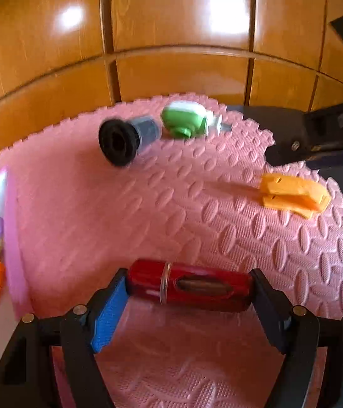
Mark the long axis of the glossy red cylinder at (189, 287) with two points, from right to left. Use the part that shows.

(252, 294) and (126, 274)

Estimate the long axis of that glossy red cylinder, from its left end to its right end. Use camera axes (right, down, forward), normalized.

(0.97, 0.13, -0.20)

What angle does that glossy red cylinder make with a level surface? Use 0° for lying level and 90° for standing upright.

0 degrees

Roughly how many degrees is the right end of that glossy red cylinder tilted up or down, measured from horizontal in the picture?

down by 9 degrees

